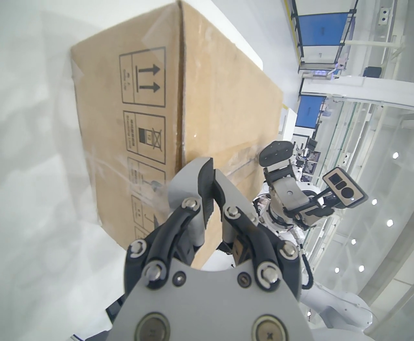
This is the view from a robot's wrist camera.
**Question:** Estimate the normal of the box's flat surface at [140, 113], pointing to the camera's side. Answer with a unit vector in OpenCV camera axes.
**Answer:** [-0.55, 0.27, -0.79]

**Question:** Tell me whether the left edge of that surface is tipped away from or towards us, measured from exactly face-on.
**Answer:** away from us

